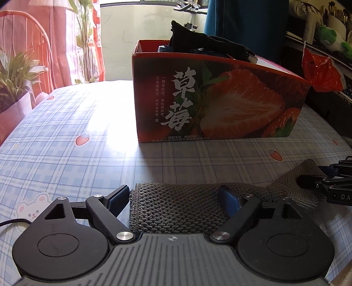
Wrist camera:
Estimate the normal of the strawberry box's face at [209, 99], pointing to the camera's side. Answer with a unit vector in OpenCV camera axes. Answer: (0.16, 0.65, -0.75)
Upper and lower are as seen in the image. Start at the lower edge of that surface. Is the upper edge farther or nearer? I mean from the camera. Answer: Nearer.
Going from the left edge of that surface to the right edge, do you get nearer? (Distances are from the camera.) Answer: No.
